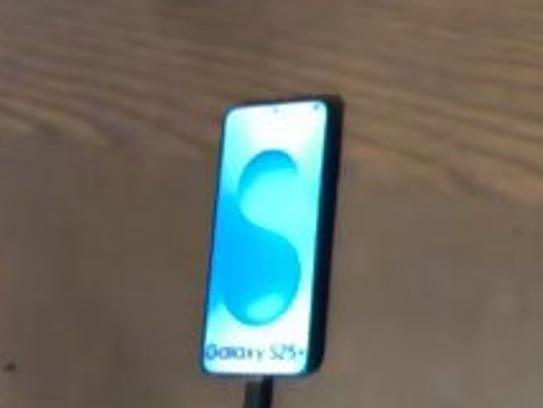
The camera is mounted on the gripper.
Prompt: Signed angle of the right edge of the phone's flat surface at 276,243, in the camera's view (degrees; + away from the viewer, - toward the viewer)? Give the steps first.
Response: Normal (right, down, forward): x=-0.71, y=-0.19, z=-0.68
Result: -46

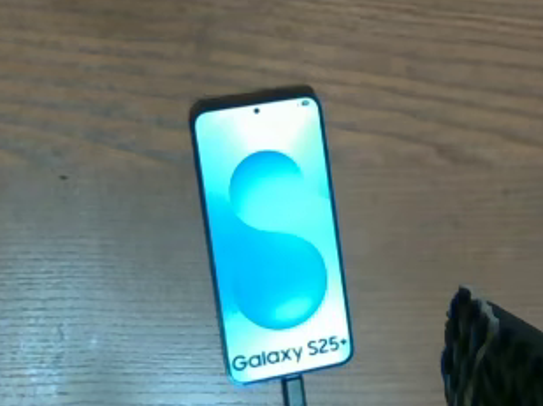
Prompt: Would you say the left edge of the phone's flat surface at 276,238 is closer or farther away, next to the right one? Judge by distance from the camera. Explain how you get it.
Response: Normal (right, down, forward): x=0.25, y=0.13, z=-0.96
Result: closer

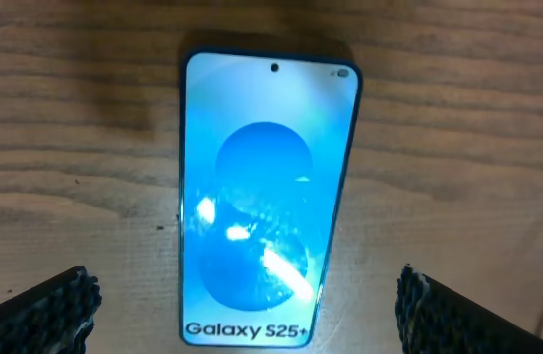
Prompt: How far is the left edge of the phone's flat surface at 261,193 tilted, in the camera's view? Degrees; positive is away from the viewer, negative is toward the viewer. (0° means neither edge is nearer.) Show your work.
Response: Normal (right, down, forward): x=0.11, y=0.37, z=-0.92
Result: -5

